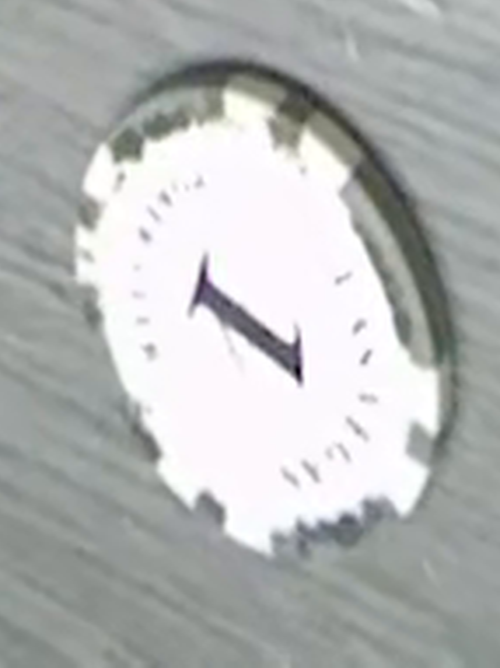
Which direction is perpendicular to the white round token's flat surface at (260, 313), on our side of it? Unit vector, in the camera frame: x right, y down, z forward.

[-0.52, 0.49, -0.70]

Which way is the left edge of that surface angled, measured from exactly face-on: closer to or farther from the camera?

farther from the camera

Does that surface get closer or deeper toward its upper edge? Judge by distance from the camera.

closer

